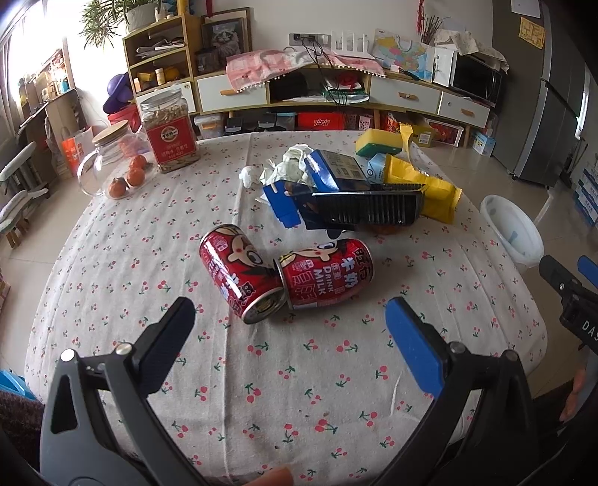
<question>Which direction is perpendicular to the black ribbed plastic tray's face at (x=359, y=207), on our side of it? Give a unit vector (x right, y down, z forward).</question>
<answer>x=-0.52, y=0.49, z=-0.70</answer>
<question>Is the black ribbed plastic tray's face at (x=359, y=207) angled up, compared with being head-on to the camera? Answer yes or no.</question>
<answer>no</answer>
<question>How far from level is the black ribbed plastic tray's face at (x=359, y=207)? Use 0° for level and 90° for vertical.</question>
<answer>78°</answer>
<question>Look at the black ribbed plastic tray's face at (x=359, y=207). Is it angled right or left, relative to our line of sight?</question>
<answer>left</answer>
